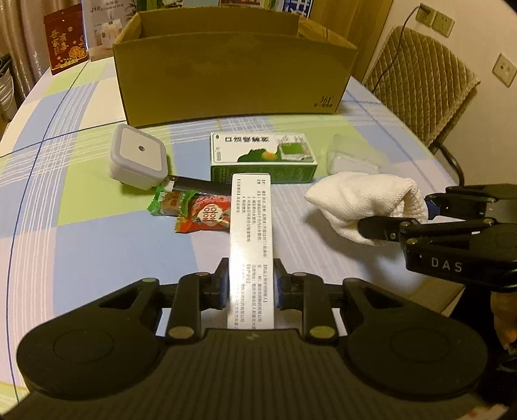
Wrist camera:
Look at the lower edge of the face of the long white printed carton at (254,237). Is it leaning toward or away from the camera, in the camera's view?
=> toward
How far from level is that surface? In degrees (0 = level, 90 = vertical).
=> 11°
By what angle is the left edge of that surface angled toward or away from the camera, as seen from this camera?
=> toward by 2°
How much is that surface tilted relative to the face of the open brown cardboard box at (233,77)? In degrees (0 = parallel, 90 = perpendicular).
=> 84°
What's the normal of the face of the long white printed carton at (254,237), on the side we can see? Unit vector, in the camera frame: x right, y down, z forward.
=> [0.05, -0.41, -0.91]
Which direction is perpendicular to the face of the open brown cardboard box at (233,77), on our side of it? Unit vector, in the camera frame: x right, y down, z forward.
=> [0.29, 0.83, -0.47]
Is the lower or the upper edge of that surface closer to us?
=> upper
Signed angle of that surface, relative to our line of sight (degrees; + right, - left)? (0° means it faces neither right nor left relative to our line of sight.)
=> 14
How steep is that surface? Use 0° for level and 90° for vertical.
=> 88°
